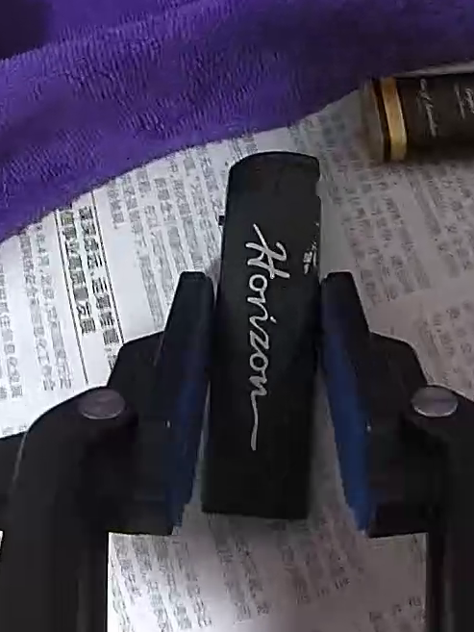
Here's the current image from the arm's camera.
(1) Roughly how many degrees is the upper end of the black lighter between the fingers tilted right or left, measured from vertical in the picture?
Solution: 3 deg right
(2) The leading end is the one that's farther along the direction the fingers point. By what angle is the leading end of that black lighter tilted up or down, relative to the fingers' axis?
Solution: 42 deg up
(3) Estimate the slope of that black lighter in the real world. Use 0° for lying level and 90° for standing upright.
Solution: 4 deg
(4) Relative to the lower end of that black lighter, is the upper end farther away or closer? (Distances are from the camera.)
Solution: farther away
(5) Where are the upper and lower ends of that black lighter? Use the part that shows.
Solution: <278, 152> and <257, 517>
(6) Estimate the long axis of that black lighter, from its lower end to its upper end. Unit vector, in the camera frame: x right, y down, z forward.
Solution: x=0.07, y=-0.96, z=0.27
